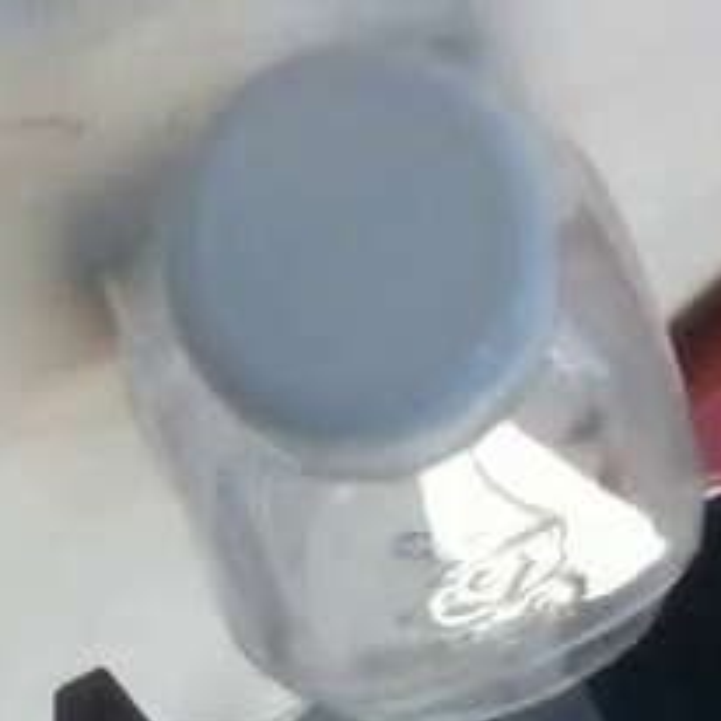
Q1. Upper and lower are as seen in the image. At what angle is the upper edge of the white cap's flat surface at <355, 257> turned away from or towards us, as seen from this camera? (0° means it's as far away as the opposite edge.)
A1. Away from us by 13 degrees

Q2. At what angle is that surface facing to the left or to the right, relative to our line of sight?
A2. To the right by 1 degree

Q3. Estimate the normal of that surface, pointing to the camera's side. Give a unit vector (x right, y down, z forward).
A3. (0.02, -0.17, -0.98)

